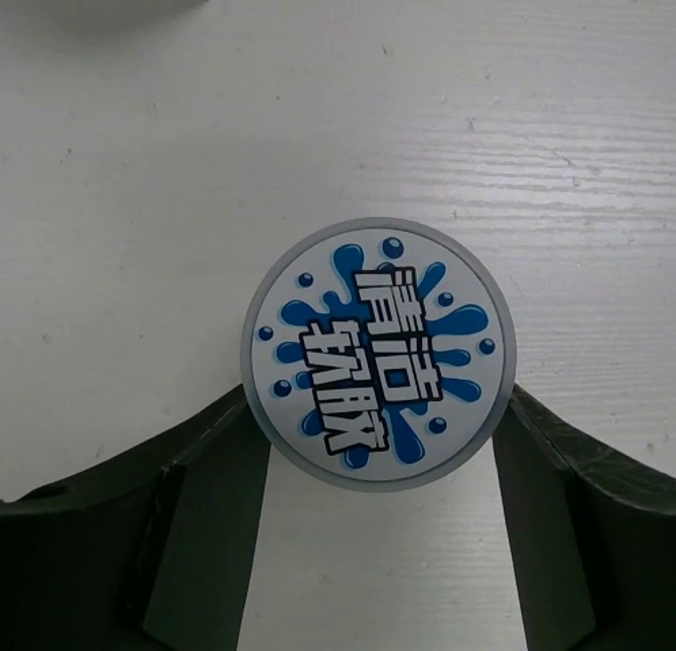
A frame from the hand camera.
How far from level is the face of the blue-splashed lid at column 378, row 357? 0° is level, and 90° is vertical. 2°
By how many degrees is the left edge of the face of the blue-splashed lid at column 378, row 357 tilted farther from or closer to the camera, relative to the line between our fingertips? closer by 3°
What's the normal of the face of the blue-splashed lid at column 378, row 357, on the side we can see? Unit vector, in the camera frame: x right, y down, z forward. [-0.08, -0.02, -1.00]
